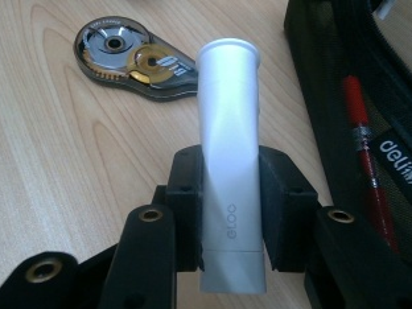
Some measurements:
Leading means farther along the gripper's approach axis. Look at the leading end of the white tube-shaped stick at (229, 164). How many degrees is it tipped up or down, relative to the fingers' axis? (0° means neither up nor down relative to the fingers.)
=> up by 58°
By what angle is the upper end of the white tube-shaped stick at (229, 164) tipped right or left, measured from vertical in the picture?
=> left by 3°
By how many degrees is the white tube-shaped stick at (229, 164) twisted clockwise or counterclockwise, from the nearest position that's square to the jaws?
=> counterclockwise by 2°
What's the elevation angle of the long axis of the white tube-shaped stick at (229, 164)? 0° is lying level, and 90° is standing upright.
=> 13°
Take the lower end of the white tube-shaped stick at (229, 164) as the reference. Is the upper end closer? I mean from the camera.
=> no
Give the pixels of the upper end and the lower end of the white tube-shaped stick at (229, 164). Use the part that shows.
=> (223, 38) and (235, 293)
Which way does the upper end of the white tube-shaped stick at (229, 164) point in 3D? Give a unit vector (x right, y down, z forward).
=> x=-0.03, y=-0.96, z=0.27
